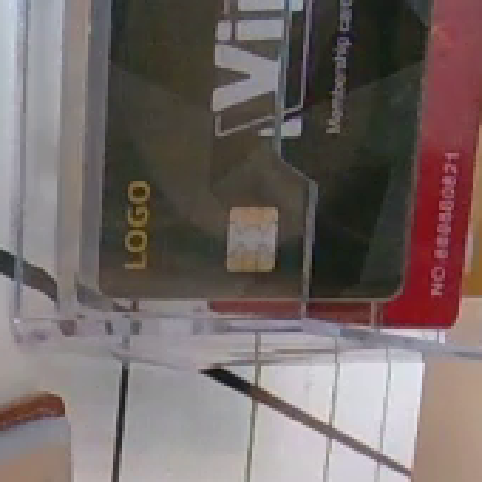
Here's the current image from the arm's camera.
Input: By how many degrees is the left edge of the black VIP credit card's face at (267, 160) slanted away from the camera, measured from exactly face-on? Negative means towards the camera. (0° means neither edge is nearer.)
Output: -7
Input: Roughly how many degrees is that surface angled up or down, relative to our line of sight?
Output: 12 deg up
